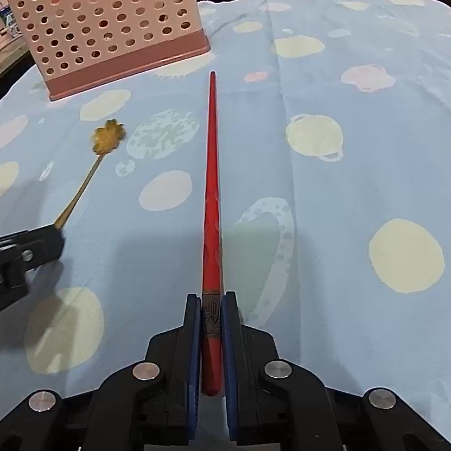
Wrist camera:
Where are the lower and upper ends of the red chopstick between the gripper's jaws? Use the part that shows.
(211, 395) and (212, 71)

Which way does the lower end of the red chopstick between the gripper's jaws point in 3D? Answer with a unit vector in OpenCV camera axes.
x=0.02, y=0.76, z=-0.65

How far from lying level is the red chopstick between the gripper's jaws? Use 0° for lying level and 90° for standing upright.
2 degrees

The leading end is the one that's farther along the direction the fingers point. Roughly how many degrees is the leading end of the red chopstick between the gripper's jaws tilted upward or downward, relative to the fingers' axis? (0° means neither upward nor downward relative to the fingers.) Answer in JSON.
{"direction": "up", "degrees": 34}

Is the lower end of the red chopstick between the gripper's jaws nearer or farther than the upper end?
nearer

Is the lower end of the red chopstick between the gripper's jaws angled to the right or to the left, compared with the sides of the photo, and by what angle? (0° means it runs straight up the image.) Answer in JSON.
{"direction": "none", "degrees": 0}

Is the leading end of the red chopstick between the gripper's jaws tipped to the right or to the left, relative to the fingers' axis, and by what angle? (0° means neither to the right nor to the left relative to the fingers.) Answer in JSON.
{"direction": "none", "degrees": 0}

